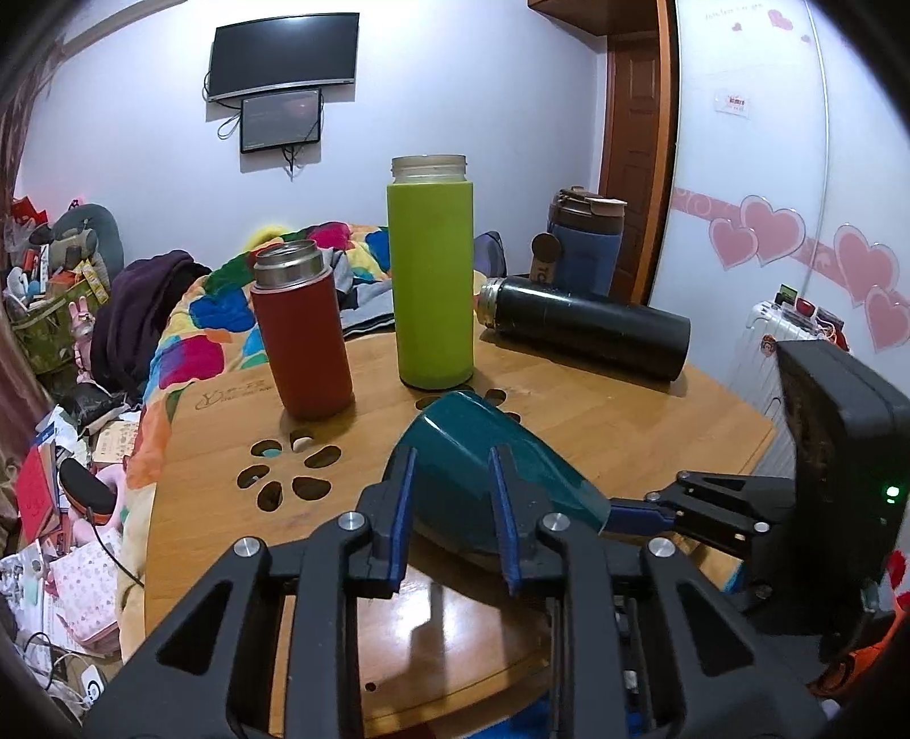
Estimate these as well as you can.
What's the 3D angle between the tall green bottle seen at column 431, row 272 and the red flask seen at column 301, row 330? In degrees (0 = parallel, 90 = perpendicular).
2 degrees
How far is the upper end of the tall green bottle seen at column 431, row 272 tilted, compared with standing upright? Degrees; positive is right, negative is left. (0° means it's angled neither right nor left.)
-1
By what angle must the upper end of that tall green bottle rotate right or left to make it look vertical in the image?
turn it 2 degrees right
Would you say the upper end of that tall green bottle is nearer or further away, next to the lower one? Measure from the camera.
nearer
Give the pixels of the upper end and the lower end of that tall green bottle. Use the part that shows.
column 427, row 155 and column 436, row 389
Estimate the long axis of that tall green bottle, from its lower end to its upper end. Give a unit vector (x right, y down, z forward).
(-0.02, -0.85, -0.53)
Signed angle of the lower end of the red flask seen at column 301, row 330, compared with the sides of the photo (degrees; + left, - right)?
-11
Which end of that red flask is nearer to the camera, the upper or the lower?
upper
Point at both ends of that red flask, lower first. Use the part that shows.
column 322, row 418 and column 288, row 242
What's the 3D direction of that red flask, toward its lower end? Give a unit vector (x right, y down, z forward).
(0.00, 0.86, 0.51)
